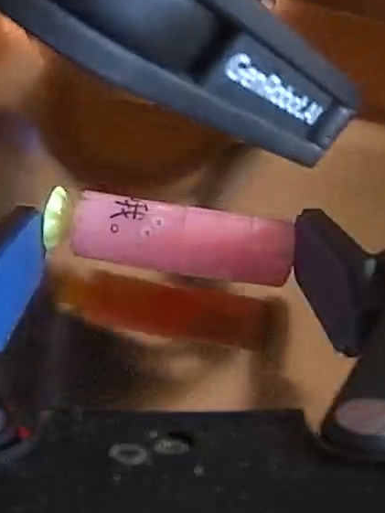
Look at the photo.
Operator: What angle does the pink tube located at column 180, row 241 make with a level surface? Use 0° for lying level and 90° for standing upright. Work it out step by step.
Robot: Ends: right column 292, row 259; left column 68, row 220
Axis, left to right (right, down, forward): x=0.99, y=0.17, z=-0.02
Up: x=0.07, y=-0.42, z=-0.90
Result: 1 deg
